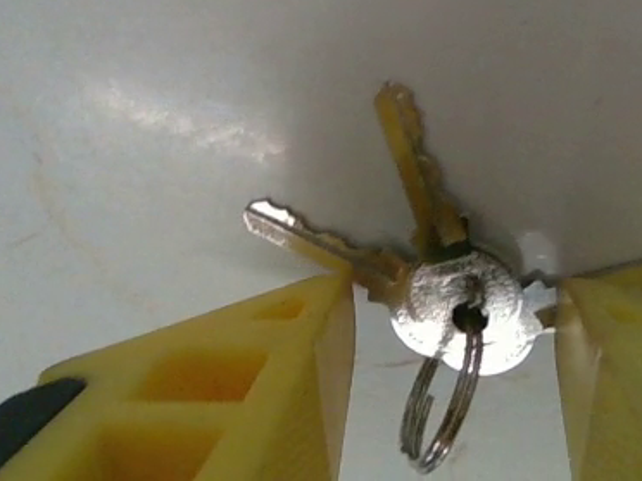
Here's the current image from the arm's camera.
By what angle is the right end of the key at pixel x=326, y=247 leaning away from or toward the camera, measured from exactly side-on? 4° toward
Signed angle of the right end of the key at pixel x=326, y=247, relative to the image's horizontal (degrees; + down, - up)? 25
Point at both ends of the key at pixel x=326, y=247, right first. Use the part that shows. x=406, y=285 and x=245, y=209
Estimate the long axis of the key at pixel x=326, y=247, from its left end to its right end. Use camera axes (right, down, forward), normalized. x=0.90, y=0.43, z=-0.08
